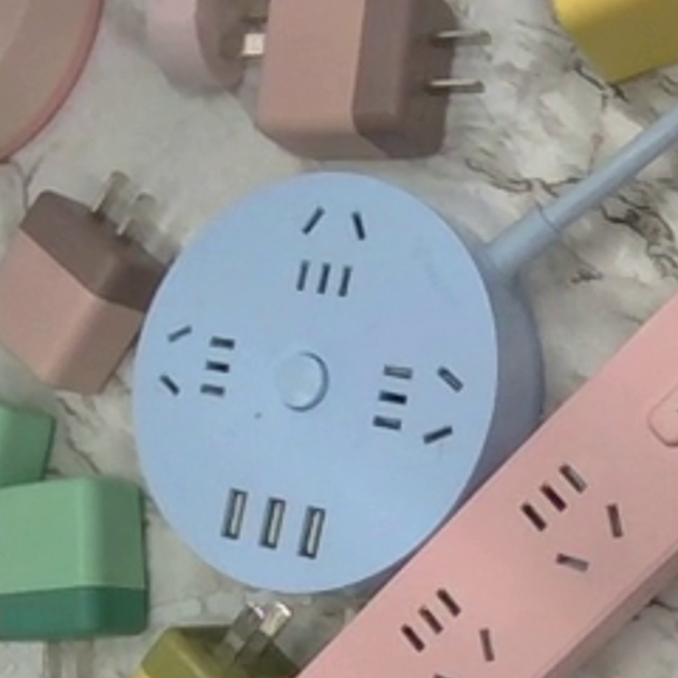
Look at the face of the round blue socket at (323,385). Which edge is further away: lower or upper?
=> Upper
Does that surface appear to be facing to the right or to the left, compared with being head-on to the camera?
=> Left
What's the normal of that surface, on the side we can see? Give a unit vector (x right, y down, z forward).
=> (-0.49, -0.21, -0.85)
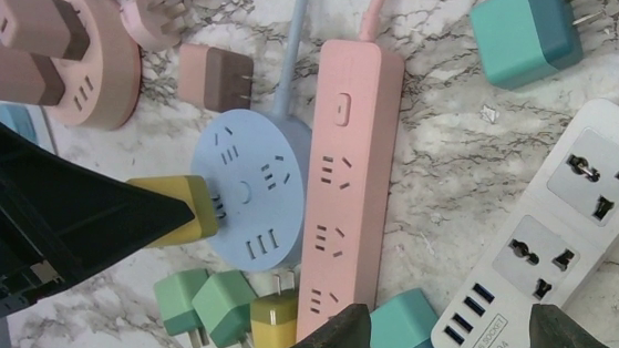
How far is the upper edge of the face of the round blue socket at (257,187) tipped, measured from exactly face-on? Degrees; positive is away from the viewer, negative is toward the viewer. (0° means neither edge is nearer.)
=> -4
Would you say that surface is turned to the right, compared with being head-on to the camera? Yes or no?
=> No
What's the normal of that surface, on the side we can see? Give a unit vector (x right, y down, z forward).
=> (-0.70, 0.02, -0.72)
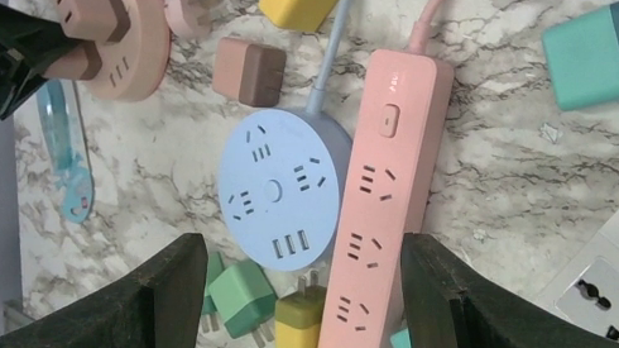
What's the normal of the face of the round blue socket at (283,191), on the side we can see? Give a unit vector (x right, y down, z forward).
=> (-0.63, 0.10, -0.77)
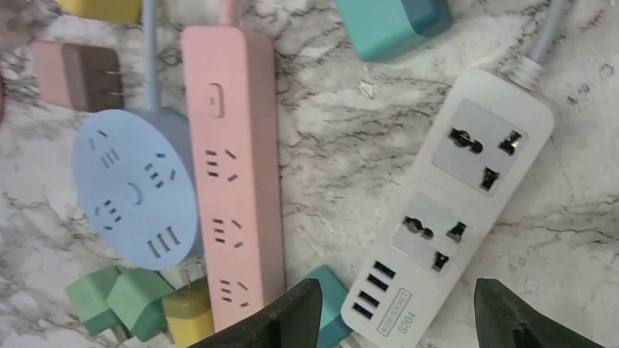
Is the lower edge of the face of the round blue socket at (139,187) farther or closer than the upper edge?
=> Farther
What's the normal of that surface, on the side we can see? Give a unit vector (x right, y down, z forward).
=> (-0.54, 0.19, -0.82)
